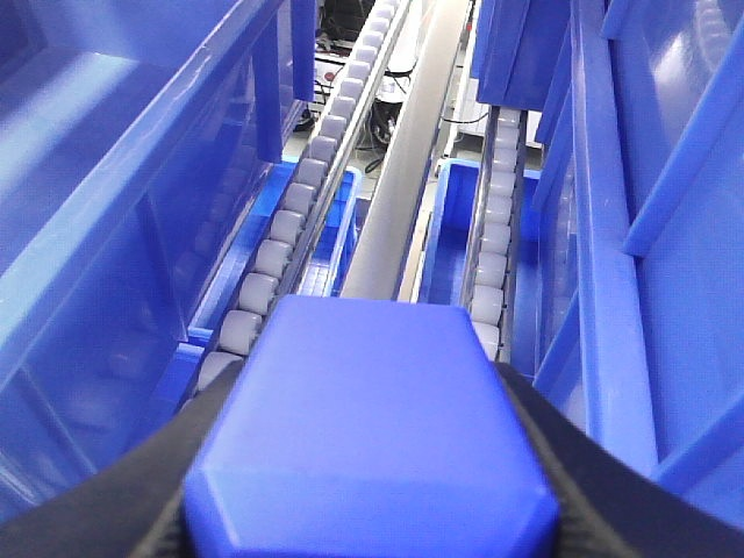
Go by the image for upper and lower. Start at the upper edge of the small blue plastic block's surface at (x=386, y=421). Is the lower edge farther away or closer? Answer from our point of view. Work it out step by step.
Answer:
Normal (right, down, forward): (0.06, -0.93, -0.36)
Result: closer
